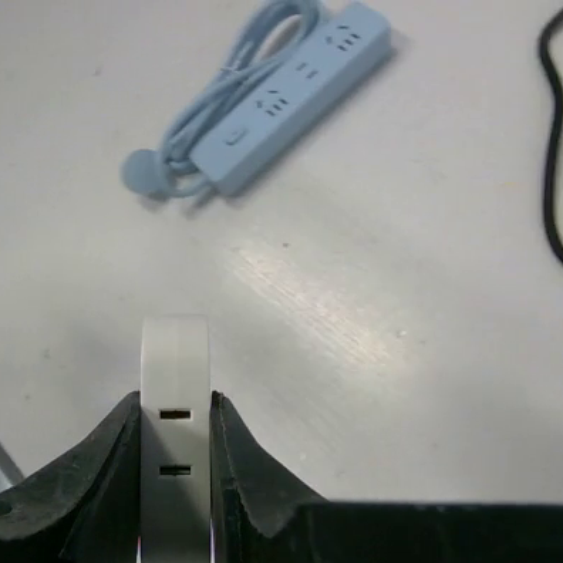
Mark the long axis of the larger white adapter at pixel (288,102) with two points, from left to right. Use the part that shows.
(205,178) and (383,16)
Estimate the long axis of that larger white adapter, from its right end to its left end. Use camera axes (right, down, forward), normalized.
(-0.75, 0.66, -0.05)
